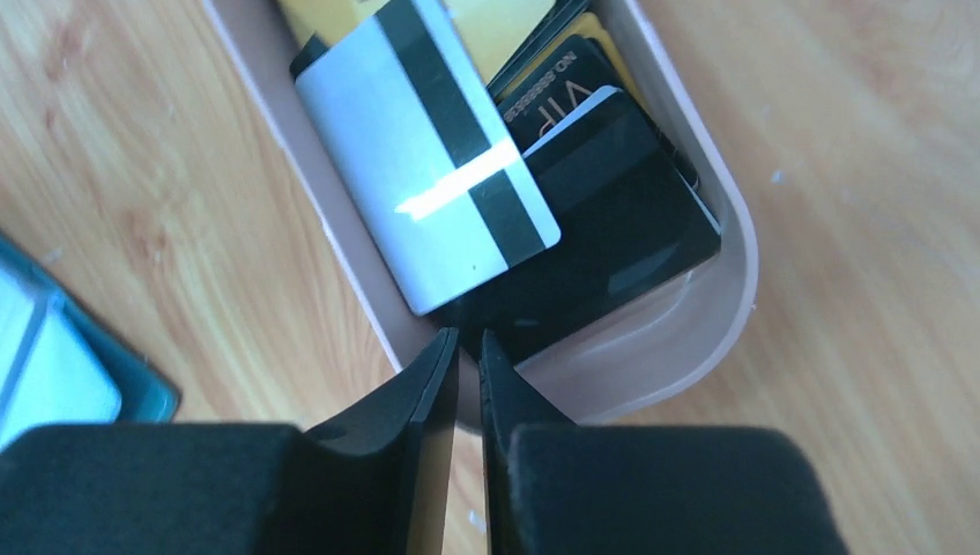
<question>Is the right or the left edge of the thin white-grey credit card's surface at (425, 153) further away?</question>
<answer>left</answer>
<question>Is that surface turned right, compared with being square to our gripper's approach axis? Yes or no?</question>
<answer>no</answer>
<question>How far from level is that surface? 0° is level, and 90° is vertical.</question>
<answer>1°</answer>
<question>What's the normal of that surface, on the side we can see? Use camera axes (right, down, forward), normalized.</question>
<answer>x=-0.25, y=0.18, z=-0.95</answer>
